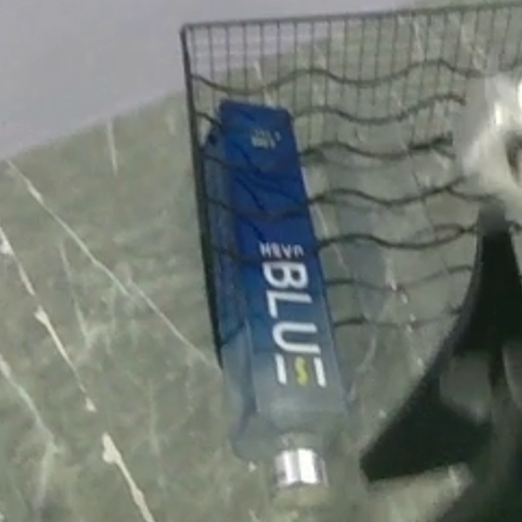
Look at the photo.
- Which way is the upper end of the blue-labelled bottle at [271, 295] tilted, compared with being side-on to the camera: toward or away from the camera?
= away
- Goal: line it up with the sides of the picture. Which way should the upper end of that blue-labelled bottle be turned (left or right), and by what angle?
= turn it 7° right
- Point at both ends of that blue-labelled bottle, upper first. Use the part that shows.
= [246, 100] and [298, 506]
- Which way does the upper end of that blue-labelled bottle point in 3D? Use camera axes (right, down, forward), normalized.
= x=-0.10, y=-0.79, z=0.60
